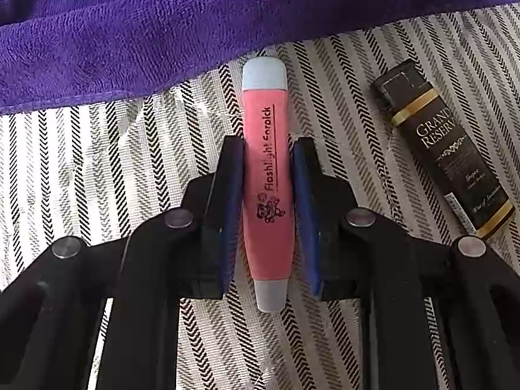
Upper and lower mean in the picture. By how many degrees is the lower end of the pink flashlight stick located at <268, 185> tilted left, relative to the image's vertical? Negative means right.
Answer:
-1
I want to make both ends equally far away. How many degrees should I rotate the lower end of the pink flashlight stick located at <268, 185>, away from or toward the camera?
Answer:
Turn it away from the camera by 5°.
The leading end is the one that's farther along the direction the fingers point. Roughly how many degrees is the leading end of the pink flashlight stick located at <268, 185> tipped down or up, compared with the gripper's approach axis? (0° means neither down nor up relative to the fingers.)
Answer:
Up by 50°.
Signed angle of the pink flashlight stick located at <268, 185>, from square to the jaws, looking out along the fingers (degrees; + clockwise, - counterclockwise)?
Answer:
-2
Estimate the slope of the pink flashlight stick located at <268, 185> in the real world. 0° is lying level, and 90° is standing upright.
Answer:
3°.
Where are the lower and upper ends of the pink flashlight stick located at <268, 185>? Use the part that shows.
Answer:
<271, 312> and <265, 56>
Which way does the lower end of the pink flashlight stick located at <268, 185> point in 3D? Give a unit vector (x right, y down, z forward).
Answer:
[0.02, 1.00, -0.05]
